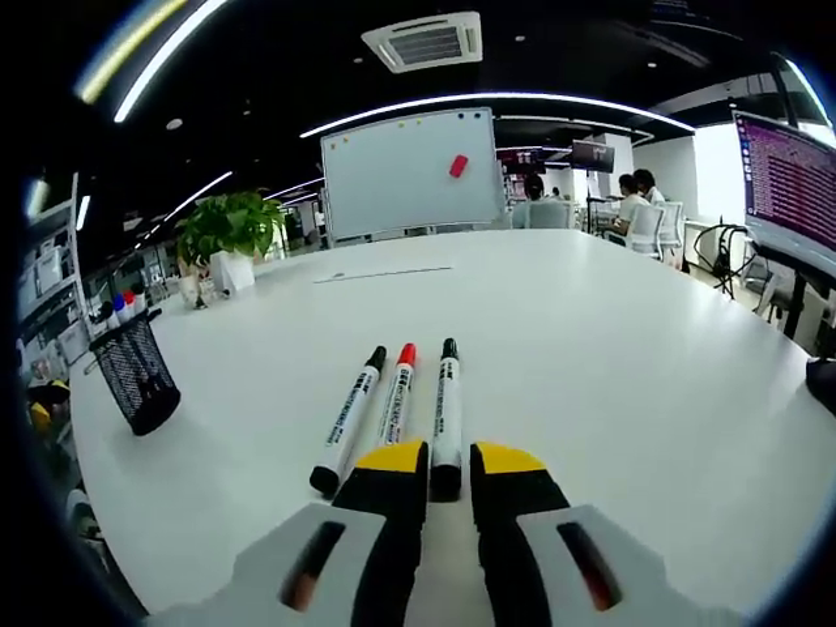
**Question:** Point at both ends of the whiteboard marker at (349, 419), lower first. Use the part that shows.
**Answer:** (320, 492) and (381, 346)

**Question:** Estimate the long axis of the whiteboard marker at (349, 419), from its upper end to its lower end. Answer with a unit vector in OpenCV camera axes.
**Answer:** (-0.11, 0.39, -0.92)

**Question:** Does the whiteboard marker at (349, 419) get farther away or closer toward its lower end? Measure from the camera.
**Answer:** Closer.

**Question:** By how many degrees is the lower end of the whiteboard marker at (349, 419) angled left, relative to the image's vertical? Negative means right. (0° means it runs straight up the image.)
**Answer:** 23

